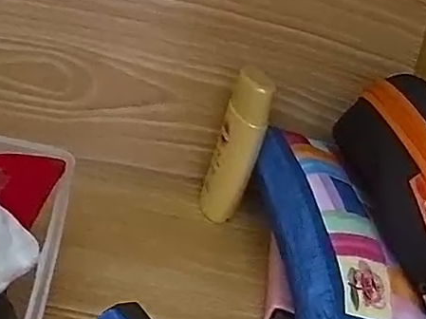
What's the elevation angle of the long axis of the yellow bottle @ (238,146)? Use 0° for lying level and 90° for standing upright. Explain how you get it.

Ends: upper (259,69); lower (212,220)
Axis, lower to upper (right, down, forward): x=0.29, y=-0.85, z=-0.43
Up: x=0.30, y=-0.85, z=-0.44
Result: 89°

